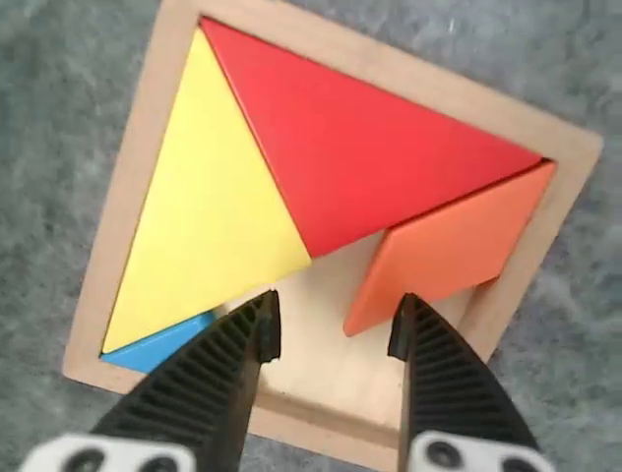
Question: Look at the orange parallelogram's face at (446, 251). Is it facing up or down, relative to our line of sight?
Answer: down

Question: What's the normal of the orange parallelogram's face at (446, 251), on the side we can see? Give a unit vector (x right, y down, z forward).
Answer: x=0.01, y=0.32, z=-0.95

